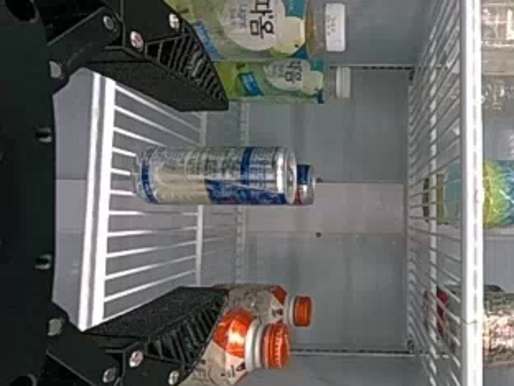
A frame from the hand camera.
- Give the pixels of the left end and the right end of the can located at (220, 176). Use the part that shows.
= (132, 177) and (296, 175)
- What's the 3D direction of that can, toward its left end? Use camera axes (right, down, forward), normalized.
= [-0.96, 0.01, 0.29]
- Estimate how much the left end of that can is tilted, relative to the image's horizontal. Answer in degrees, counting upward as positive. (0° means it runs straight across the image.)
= -1
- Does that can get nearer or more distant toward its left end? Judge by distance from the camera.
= More distant
